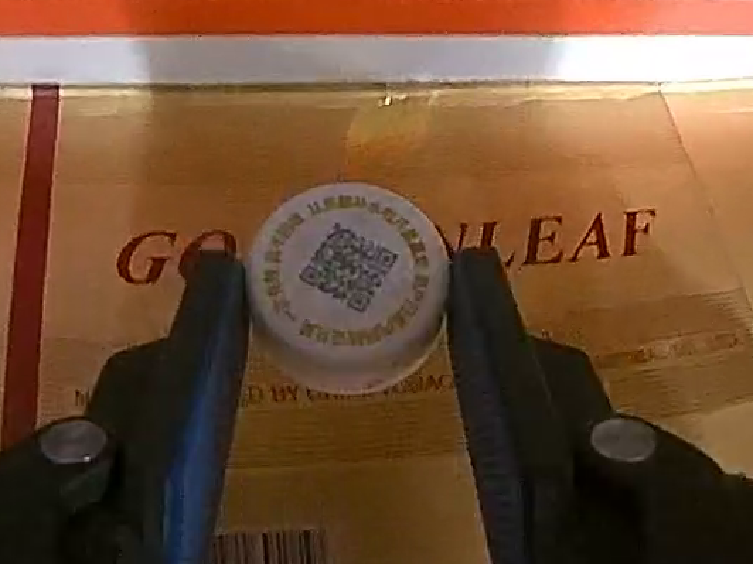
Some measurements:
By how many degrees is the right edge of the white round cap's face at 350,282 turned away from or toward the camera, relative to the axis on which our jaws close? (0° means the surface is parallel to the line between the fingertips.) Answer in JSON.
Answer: {"direction": "away", "degrees": 1}
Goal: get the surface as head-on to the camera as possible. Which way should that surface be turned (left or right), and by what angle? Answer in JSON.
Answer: {"turn": "left", "degrees": 1}
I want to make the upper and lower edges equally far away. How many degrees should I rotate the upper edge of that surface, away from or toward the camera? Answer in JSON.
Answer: {"turn": "toward", "degrees": 22}
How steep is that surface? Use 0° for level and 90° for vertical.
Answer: 7 deg
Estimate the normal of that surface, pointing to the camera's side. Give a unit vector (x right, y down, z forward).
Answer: x=0.05, y=-0.37, z=-0.93
